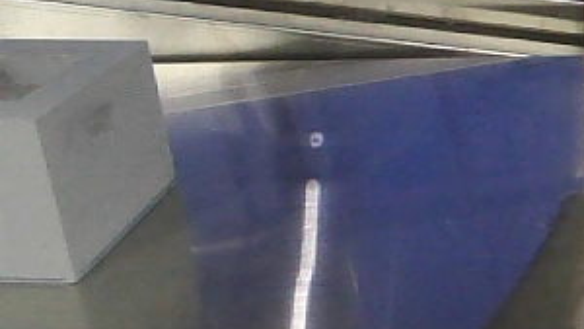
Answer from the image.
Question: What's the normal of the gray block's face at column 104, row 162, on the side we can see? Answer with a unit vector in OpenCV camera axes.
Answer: [0.92, -0.01, -0.38]

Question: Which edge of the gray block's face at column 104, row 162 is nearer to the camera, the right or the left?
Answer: The left edge

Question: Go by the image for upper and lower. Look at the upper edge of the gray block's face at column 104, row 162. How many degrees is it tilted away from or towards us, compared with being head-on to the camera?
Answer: 0 degrees

